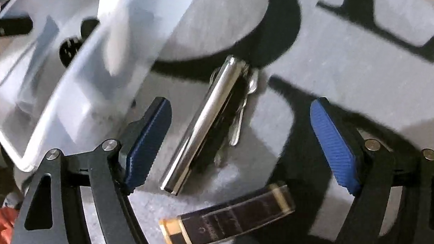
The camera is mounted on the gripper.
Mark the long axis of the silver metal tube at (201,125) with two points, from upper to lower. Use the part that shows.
(236,57) and (165,191)
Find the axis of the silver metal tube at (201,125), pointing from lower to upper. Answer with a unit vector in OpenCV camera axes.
x=0.44, y=-0.88, z=0.18
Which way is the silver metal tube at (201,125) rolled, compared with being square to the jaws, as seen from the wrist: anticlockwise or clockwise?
Clockwise.
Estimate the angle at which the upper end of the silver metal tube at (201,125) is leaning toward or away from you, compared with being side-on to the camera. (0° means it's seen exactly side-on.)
9° away from me.
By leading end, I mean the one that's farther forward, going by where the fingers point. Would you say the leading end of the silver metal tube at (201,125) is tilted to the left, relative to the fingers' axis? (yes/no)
No.
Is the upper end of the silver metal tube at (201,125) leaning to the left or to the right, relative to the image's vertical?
To the right.
